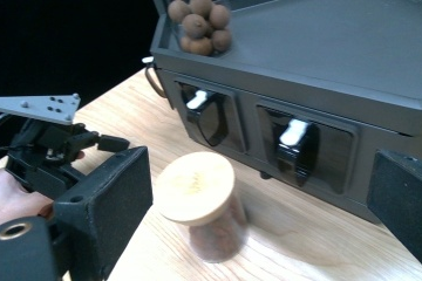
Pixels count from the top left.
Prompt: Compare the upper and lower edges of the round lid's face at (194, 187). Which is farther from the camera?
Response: The upper edge.

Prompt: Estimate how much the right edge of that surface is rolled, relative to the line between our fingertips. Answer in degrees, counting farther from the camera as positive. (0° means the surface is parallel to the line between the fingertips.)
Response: -13

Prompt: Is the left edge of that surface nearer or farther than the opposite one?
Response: Farther.

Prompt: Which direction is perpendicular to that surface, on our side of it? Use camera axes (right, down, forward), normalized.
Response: [-0.28, -0.70, -0.65]

